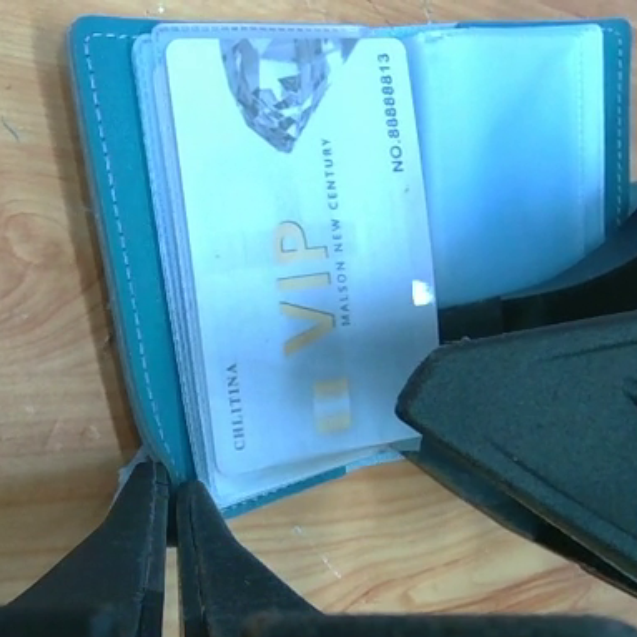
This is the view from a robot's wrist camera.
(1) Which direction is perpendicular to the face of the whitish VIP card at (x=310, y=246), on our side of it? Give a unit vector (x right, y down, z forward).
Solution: [0.51, 0.00, -0.86]
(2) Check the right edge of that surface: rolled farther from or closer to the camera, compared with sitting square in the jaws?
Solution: Farther from the camera.
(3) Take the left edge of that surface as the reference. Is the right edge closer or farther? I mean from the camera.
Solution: Farther.
